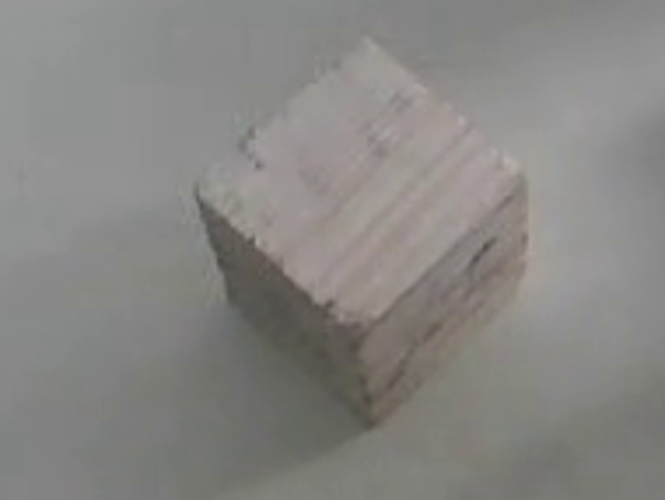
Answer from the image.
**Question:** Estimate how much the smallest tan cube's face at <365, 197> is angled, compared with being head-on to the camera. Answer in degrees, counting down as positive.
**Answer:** -29

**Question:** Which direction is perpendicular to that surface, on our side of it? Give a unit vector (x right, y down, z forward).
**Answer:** (-0.08, -0.46, -0.88)

